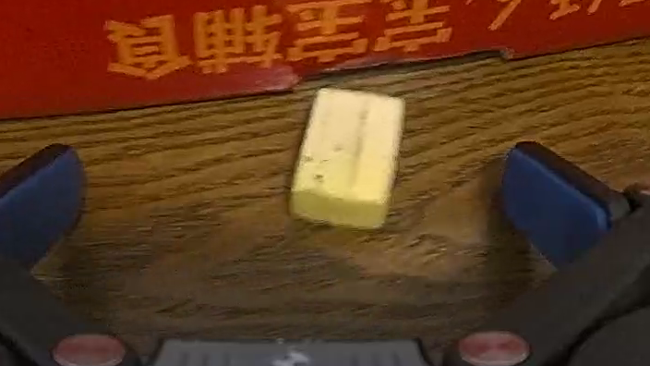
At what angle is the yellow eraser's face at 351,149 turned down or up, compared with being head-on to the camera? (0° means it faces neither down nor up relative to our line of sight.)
35 degrees up.

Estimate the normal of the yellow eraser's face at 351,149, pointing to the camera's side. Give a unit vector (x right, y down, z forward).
x=0.03, y=-0.54, z=-0.84

